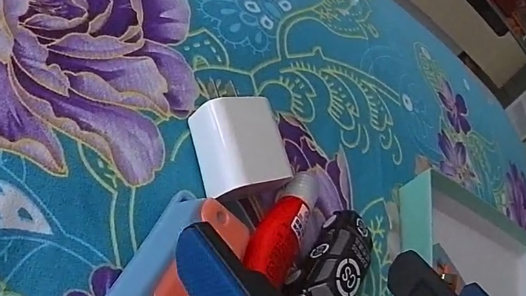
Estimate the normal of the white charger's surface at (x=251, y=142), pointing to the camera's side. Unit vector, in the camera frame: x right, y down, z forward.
x=0.60, y=-0.39, z=-0.70
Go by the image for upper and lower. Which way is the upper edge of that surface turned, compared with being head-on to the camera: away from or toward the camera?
Away.
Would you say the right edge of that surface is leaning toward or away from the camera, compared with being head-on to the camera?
Away.
